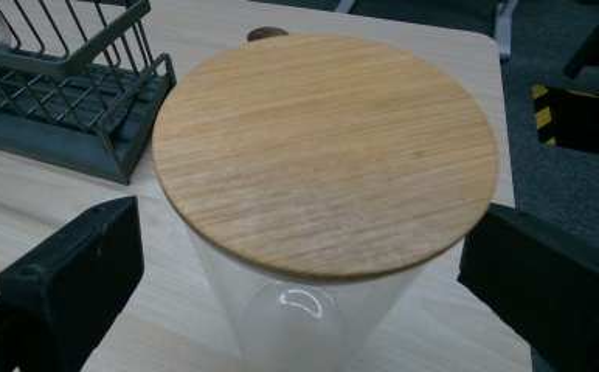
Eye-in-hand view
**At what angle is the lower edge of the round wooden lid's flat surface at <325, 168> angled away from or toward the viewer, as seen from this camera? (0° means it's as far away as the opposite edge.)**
39 deg toward the viewer.

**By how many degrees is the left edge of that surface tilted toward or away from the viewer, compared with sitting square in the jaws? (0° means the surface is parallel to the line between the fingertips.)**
1 deg away from the viewer.

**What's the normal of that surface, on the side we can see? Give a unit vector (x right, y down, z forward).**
(0.07, -0.59, -0.81)

